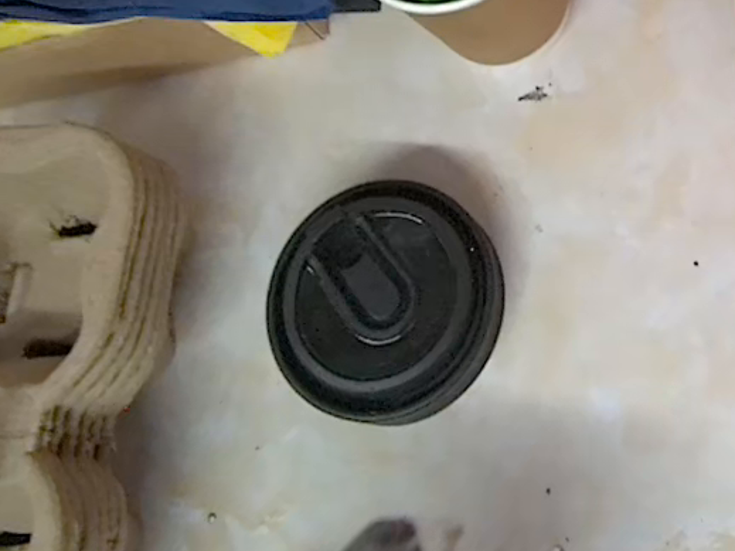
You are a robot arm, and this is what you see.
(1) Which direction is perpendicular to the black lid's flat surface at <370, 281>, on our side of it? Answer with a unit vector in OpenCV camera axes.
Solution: [-0.19, -0.12, -0.97]
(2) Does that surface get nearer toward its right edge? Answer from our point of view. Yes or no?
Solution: Yes
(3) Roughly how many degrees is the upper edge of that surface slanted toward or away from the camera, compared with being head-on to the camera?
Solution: Away by 6°
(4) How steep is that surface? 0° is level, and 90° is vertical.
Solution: 14°
